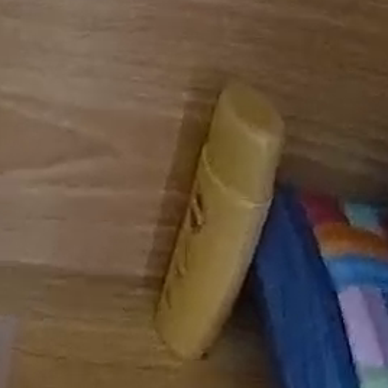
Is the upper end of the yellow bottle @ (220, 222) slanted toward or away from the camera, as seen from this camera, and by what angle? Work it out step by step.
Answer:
Ends: upper (257, 88); lower (174, 353)
Axis, lower to upper (right, down, forward): x=0.25, y=-0.83, z=-0.50
Result: 32 degrees toward the camera.
